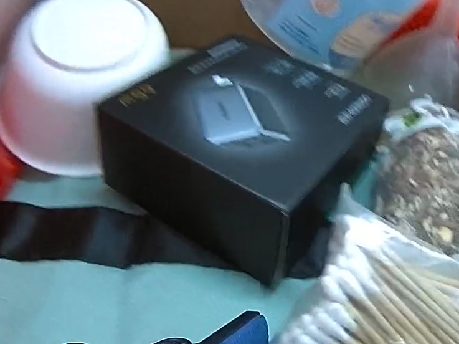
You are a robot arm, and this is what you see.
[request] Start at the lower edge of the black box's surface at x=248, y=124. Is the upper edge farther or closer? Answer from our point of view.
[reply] farther
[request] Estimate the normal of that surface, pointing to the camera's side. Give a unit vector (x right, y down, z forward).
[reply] x=0.06, y=-0.75, z=-0.66
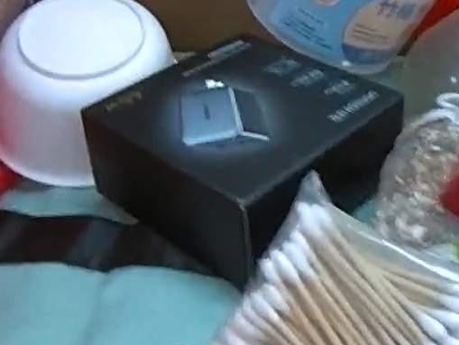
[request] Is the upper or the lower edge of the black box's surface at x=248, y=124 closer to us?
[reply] lower
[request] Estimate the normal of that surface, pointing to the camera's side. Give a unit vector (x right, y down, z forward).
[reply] x=-0.06, y=-0.80, z=-0.59
